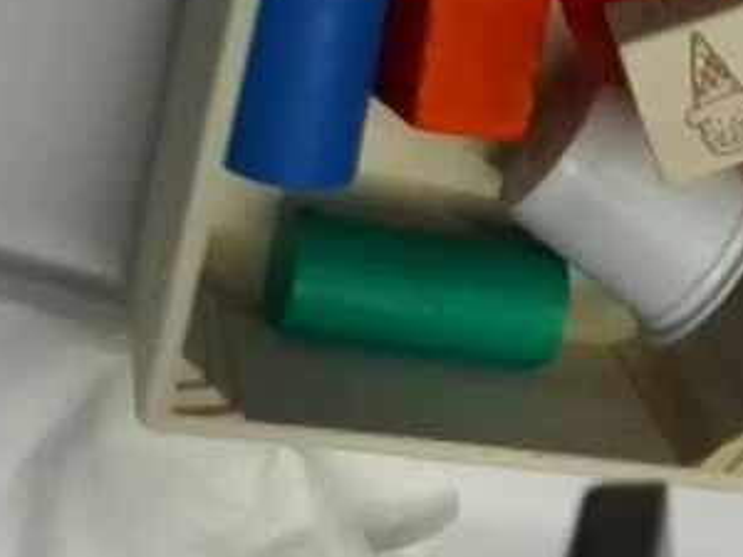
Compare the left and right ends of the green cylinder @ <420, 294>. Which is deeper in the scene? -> right
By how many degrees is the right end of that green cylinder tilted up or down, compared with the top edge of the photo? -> 8° down
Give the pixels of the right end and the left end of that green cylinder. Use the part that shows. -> <568, 315> and <268, 272>
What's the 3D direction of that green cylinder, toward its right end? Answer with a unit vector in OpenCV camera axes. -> [0.97, 0.14, 0.21]
